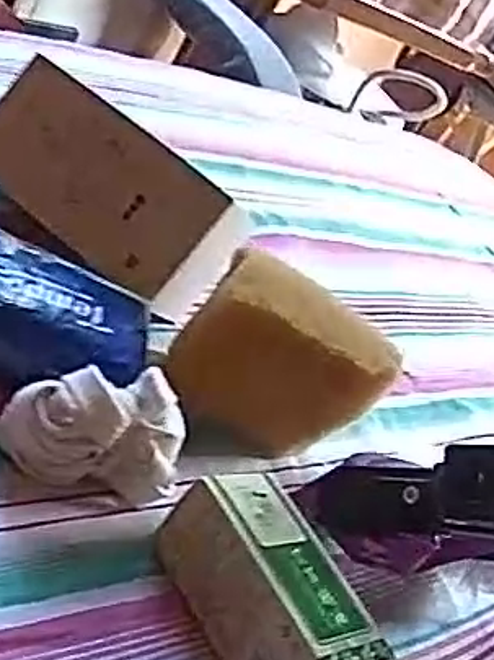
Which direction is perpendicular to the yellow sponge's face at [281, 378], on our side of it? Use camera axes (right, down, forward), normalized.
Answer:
(-0.01, 0.58, -0.82)
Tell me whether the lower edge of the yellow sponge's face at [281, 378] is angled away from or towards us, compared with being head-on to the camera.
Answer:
Away.
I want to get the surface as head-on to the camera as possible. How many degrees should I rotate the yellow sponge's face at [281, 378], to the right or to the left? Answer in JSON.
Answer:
{"turn": "left", "degrees": 1}
